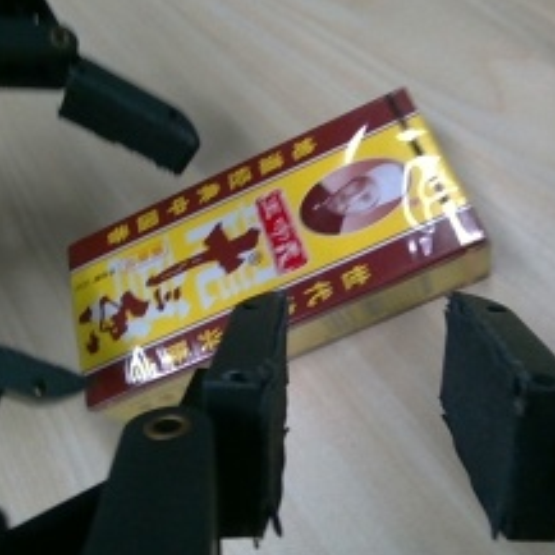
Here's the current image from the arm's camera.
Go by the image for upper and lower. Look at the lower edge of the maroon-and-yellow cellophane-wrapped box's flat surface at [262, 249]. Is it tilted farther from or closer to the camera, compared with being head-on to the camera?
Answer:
Closer.
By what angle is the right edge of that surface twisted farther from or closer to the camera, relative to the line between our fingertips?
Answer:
17 degrees closer.
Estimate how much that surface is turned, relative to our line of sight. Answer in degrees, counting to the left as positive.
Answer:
24
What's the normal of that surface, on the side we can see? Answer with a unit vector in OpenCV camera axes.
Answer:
(-0.33, -0.40, -0.85)
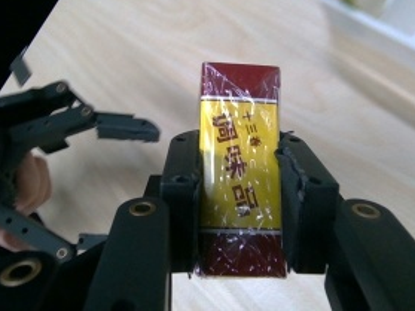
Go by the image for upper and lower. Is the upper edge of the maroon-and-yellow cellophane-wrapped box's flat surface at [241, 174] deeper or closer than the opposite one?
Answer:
Deeper.
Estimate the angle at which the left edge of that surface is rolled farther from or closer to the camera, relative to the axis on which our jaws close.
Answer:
1 degree farther.
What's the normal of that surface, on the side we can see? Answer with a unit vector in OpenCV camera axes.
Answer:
(0.01, -0.20, -0.98)
